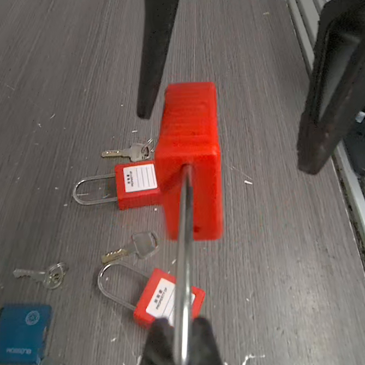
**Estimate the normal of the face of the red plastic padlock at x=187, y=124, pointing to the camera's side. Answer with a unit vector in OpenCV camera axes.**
x=-0.06, y=-0.74, z=-0.67

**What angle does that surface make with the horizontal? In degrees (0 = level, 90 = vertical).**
15 degrees

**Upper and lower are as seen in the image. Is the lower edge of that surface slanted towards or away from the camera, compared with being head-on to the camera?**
towards the camera

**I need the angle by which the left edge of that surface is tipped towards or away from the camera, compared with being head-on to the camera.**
6 degrees away from the camera

